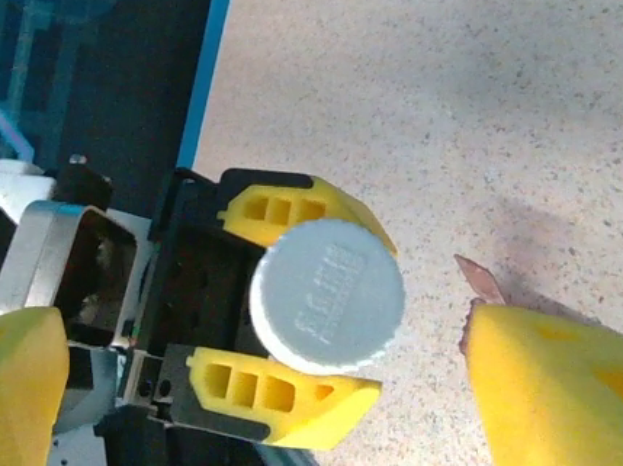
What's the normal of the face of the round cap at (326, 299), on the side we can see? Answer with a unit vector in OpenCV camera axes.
[0.09, -0.20, -0.98]
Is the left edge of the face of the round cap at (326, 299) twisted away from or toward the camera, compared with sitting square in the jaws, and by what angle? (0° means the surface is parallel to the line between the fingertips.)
toward by 1 deg
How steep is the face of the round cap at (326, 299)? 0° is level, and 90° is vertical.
58 deg
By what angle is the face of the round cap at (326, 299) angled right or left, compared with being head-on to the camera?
right by 6 deg
